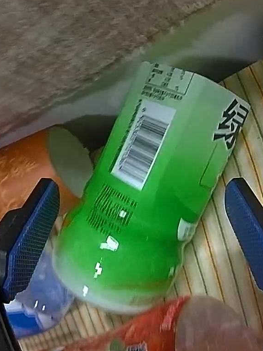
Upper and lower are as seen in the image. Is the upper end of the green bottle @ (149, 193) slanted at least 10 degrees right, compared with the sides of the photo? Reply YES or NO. YES
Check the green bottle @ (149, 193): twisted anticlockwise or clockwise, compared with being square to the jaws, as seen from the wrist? Clockwise
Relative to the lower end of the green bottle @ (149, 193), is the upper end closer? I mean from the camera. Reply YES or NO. YES
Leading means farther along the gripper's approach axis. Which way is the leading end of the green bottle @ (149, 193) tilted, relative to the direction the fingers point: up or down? Up
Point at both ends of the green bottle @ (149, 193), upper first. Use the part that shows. (199, 74) and (95, 307)
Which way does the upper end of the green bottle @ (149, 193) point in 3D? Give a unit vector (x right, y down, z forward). (0.40, -0.91, -0.10)
